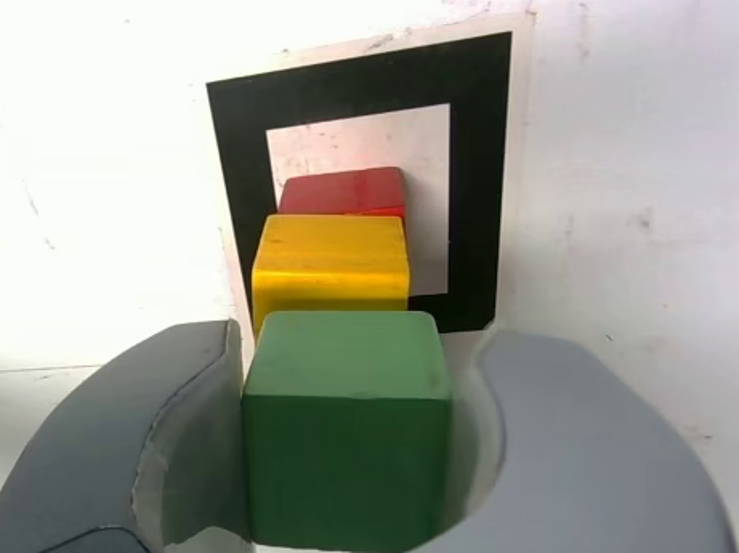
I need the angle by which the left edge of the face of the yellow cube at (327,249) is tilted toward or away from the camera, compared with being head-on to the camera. Toward by 4 degrees.
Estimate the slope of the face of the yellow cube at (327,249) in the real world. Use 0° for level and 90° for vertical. 88 degrees.
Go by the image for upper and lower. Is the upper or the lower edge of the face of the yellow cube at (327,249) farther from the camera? Upper.
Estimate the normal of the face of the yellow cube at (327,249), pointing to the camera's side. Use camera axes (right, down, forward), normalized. (0.07, -0.88, -0.46)
